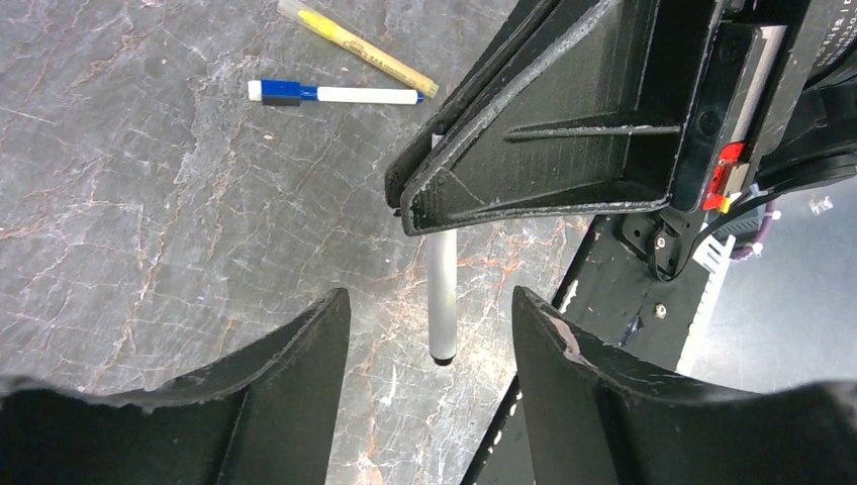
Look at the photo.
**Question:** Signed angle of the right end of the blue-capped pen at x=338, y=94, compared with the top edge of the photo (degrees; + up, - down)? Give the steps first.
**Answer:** Ends: right x=423, y=97; left x=248, y=92
Result: -2

